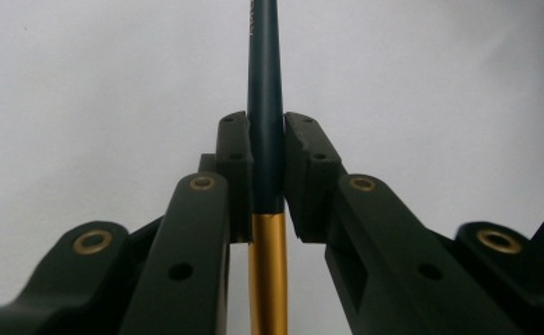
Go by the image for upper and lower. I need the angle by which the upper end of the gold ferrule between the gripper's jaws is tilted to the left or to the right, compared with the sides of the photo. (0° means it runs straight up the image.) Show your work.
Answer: Ends: upper 268,214; lower 269,334
Result: 0 deg.
